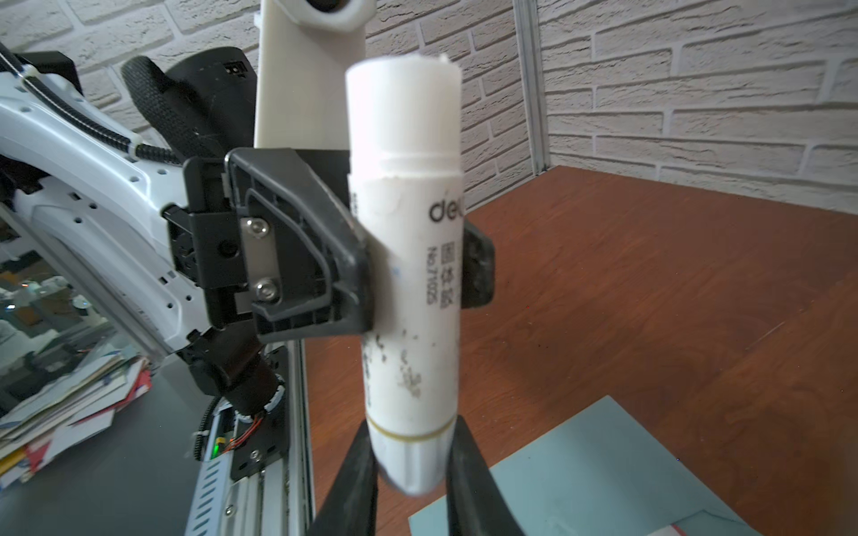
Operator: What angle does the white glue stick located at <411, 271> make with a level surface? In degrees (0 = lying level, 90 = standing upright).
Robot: 69 degrees.
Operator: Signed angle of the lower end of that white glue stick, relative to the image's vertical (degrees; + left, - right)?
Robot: -3
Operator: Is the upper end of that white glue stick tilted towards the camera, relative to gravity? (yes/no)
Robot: No.
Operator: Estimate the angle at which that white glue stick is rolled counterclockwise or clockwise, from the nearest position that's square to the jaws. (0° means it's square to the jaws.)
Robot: Counterclockwise by 3 degrees.
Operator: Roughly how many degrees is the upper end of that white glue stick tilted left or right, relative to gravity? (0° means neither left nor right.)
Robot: Right by 18 degrees.
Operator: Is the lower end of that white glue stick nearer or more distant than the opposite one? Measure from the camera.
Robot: More distant.
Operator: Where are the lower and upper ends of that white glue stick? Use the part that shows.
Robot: <422, 495> and <399, 55>
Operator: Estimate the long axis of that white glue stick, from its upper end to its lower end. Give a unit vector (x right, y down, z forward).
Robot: [0.04, 0.96, 0.28]
